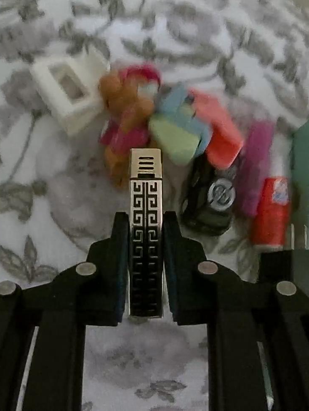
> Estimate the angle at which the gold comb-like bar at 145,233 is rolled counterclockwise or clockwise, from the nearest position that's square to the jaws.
2 degrees clockwise.
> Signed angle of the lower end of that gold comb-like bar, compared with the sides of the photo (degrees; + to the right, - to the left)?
-2
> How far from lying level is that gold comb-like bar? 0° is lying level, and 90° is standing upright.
0 degrees.
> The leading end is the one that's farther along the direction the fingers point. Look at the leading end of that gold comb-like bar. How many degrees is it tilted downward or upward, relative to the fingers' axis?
54 degrees upward.
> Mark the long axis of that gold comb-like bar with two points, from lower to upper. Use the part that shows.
142,317 and 148,148
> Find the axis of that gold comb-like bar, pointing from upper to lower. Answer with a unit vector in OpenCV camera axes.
x=-0.02, y=0.99, z=-0.16
